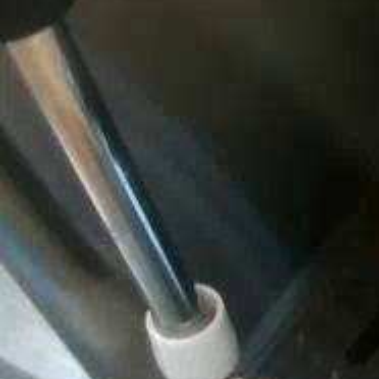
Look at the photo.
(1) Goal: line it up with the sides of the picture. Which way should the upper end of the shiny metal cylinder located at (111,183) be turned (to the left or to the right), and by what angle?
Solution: Turn it 28 degrees right.
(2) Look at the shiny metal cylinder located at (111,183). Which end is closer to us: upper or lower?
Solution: Upper.
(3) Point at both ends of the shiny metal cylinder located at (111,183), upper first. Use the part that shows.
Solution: (32,33) and (186,325)
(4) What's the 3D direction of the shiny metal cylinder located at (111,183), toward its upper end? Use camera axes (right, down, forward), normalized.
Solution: (-0.25, -0.61, -0.75)
